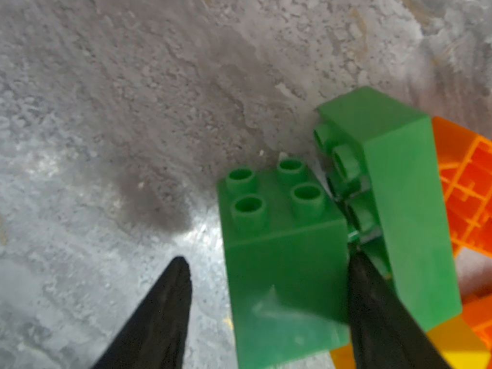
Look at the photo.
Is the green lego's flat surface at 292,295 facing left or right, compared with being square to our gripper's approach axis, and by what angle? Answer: right by 8 deg
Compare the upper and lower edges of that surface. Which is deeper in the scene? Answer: lower
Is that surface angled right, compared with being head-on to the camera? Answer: yes
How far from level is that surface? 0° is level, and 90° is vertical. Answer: 5 deg
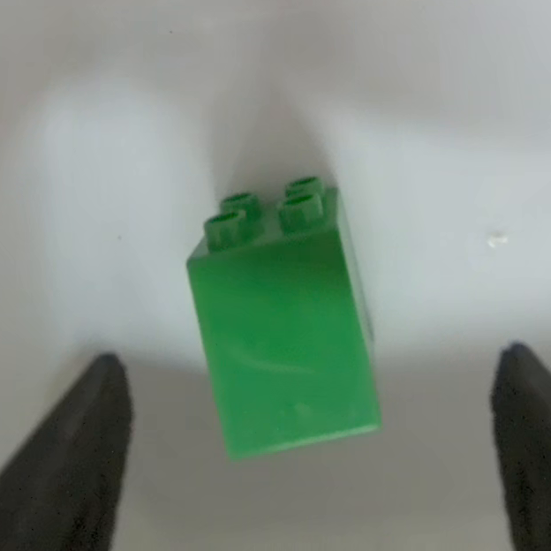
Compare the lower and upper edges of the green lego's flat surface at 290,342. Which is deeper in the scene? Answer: lower
